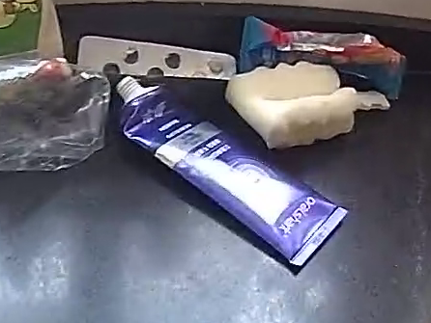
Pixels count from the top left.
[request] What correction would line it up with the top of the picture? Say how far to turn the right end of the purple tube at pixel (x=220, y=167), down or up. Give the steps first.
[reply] Ends: right (x=324, y=247); left (x=114, y=91)
Result: Turn it 37° up.
